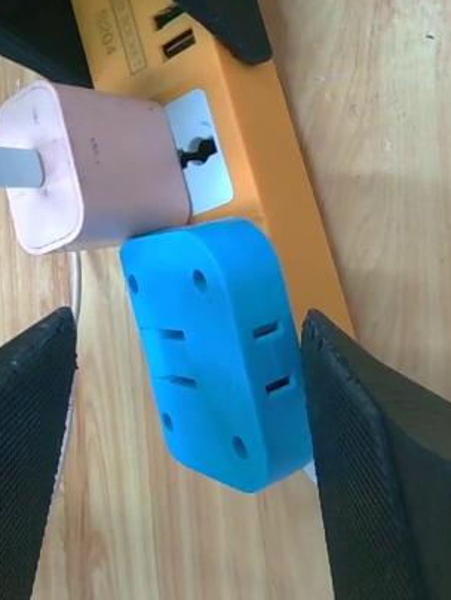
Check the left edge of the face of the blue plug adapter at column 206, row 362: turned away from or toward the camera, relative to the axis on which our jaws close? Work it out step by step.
Normal (right, down, forward): x=-0.69, y=0.27, z=-0.67
Line between the fingertips: x=1.00, y=0.00, z=0.02
Result: Away

